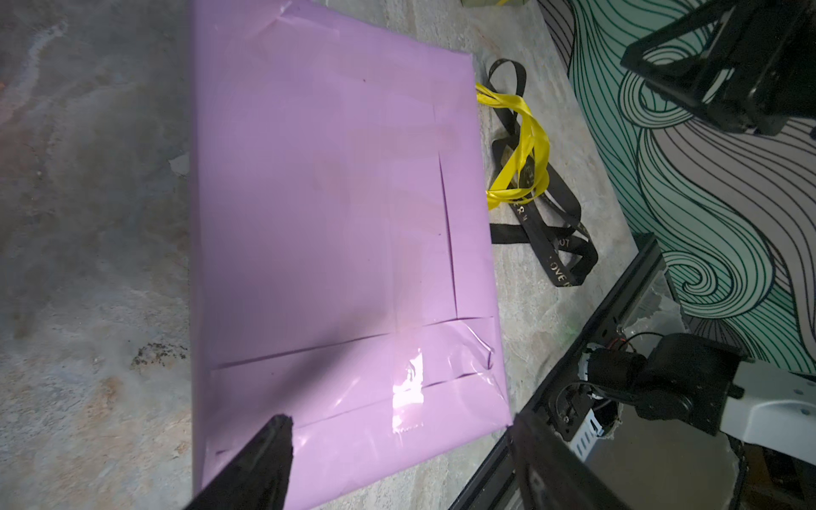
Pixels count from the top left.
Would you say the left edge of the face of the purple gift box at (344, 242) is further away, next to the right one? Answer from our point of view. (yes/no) No
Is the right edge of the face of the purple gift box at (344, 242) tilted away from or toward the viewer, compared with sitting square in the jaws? Away
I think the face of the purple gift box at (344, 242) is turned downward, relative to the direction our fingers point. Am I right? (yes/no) No
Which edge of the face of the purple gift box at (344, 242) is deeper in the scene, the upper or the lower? Upper
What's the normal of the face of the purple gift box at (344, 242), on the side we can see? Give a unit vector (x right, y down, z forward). [0.43, -0.11, -0.90]
